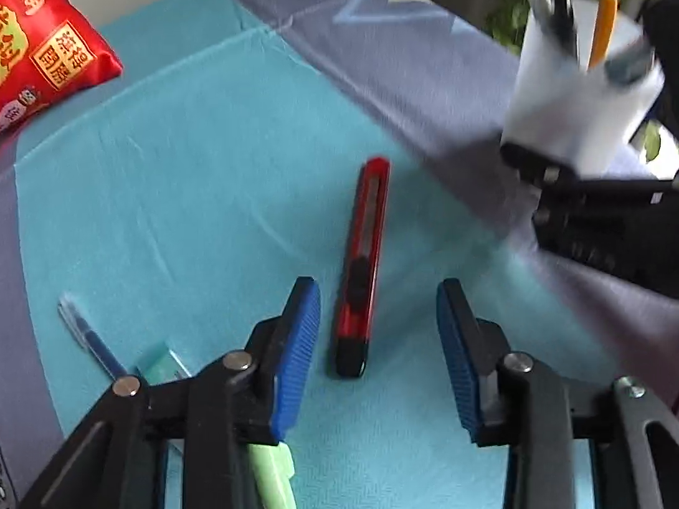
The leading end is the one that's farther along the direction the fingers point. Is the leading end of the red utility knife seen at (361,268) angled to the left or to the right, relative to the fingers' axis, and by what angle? 8° right.
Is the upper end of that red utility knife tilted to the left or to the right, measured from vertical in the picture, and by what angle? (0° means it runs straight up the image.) 9° right.
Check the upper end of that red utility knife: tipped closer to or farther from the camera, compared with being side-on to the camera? Farther.
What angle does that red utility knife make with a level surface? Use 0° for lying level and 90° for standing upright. 4°.
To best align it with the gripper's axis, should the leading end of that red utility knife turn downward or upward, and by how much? Turn it 36° down.
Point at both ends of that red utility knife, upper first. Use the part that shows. (379,156) and (345,379)
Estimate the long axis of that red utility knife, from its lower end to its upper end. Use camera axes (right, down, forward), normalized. [0.17, -0.86, 0.48]
